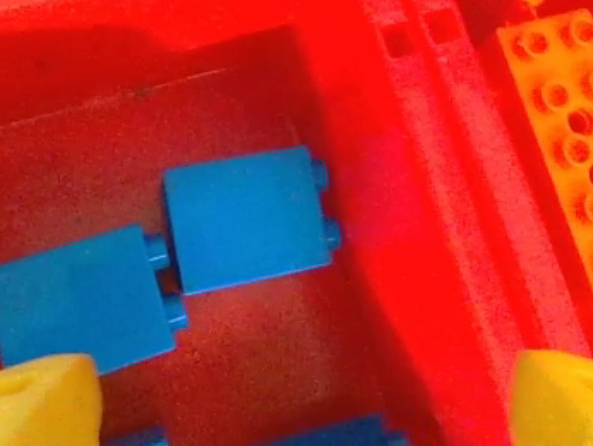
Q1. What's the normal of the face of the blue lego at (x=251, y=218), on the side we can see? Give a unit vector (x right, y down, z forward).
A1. [0.20, -0.07, -0.98]

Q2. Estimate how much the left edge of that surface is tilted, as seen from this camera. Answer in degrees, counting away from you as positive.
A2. -8

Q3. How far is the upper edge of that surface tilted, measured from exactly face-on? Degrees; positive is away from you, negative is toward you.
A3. 4

